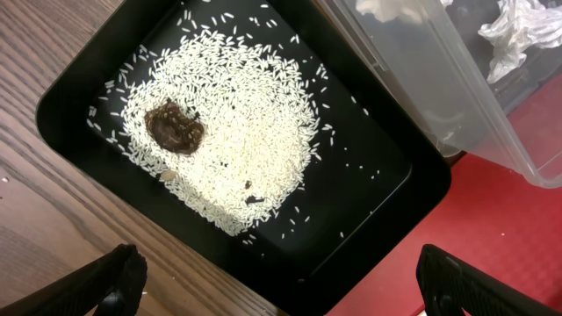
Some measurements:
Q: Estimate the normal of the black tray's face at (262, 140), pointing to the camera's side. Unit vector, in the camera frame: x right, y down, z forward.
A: [0.16, 0.24, -0.96]
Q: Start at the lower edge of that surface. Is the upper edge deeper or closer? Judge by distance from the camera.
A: closer
